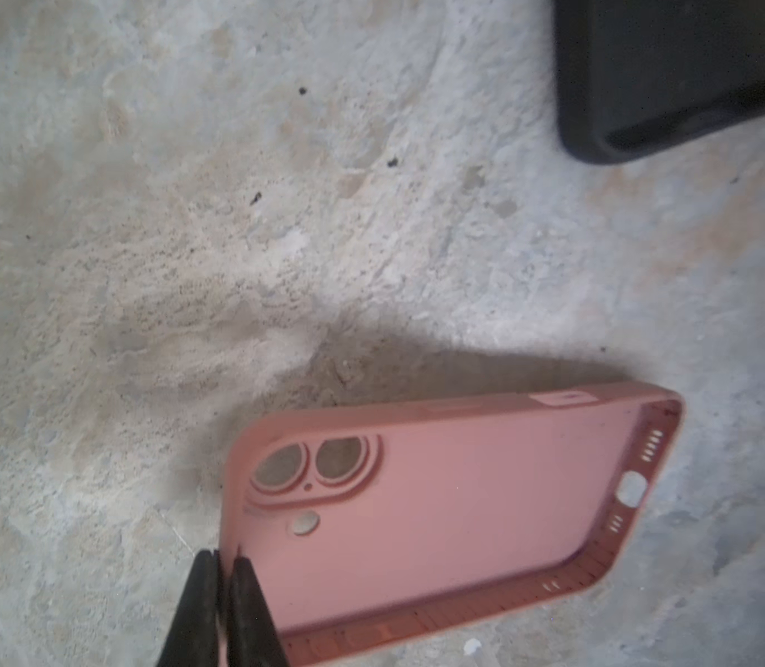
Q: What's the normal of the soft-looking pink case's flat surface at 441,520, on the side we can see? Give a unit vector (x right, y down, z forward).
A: x=0.58, y=0.26, z=-0.77
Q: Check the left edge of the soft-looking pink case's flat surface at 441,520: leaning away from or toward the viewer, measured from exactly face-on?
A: toward
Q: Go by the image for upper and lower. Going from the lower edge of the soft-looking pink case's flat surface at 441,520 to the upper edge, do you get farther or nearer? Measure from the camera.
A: nearer
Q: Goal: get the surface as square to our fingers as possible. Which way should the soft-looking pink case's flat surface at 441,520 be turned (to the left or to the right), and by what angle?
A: turn it left by 12°
